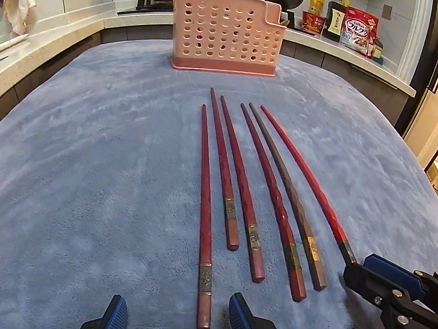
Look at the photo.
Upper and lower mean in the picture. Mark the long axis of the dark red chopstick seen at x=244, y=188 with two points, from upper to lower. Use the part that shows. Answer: x=221, y=96 and x=259, y=282
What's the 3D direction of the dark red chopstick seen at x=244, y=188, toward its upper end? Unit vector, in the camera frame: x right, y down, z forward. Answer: [-0.08, -0.65, 0.75]
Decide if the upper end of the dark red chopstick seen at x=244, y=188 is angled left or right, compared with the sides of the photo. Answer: left
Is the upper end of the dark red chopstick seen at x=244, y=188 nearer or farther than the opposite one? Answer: farther
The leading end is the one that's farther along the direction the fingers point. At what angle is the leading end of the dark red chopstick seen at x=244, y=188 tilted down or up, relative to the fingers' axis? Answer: 42° up
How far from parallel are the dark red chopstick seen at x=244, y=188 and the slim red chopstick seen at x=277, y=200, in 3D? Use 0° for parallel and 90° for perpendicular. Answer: 1°
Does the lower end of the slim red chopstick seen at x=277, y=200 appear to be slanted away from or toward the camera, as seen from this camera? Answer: toward
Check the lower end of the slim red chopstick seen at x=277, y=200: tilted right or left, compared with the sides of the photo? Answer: right
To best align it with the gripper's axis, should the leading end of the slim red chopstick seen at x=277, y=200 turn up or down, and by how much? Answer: turn it 42° down
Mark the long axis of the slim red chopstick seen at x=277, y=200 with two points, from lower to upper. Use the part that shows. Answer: x=300, y=301 and x=241, y=103
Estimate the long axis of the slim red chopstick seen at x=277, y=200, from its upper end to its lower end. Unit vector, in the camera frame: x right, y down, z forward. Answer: [0.10, 0.66, -0.75]
